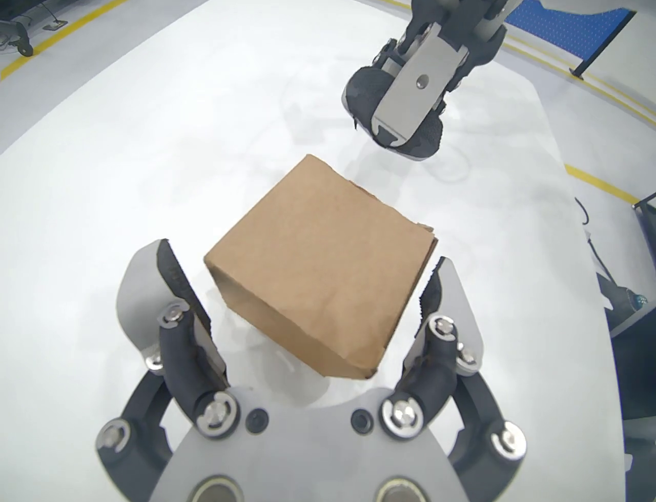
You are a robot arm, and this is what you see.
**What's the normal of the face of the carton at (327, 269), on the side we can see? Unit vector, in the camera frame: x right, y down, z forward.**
[0.22, -0.42, -0.88]

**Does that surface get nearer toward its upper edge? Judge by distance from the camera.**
no

